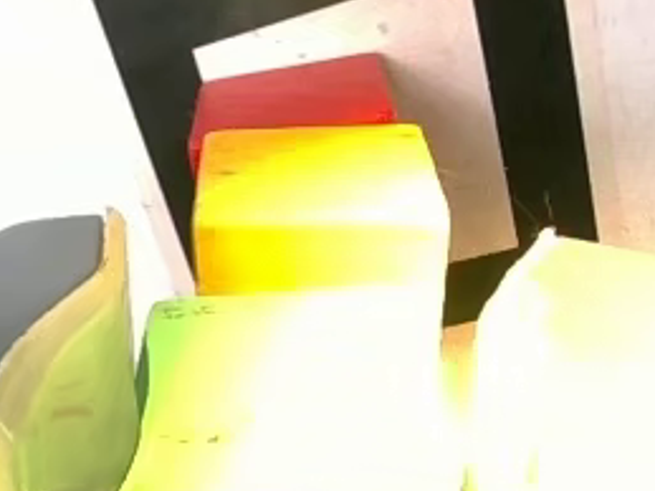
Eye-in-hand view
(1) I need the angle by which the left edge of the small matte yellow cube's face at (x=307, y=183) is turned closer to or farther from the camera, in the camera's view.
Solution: 0°
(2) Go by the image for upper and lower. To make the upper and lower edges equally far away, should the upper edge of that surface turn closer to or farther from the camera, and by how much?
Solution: turn it closer to the camera by 64°
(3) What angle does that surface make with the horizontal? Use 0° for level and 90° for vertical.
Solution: 87°
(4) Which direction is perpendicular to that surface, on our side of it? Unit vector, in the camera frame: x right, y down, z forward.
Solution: x=0.02, y=-0.87, z=-0.50
